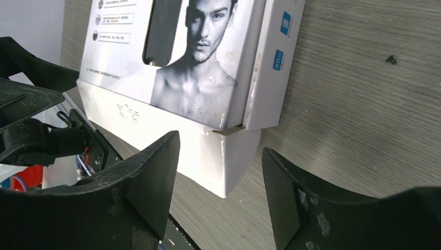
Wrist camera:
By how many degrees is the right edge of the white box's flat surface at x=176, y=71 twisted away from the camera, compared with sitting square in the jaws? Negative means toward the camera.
-36
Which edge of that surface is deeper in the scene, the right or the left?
the left edge
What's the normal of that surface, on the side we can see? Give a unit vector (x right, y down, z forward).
(-0.59, -0.03, -0.81)
